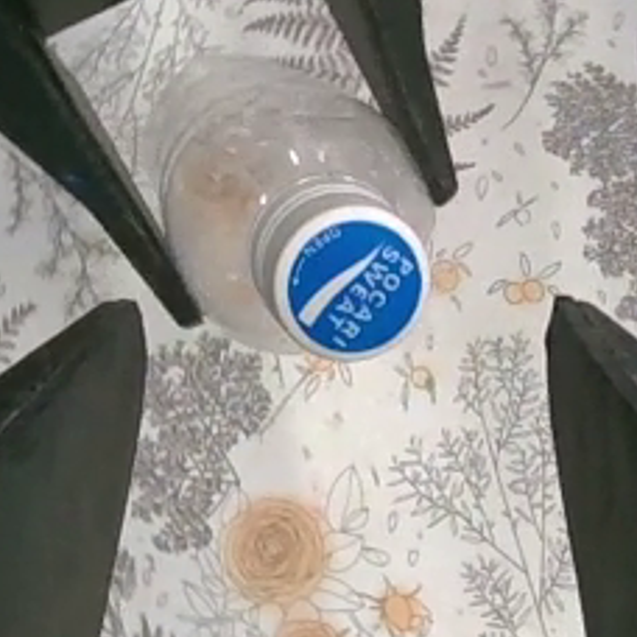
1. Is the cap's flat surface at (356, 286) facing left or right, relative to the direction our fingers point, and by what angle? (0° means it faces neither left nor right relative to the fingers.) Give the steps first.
Normal (right, down, forward): x=0.16, y=0.29, z=-0.94
Fingers: x=0.02, y=-0.84, z=0.54
Result: right by 15 deg
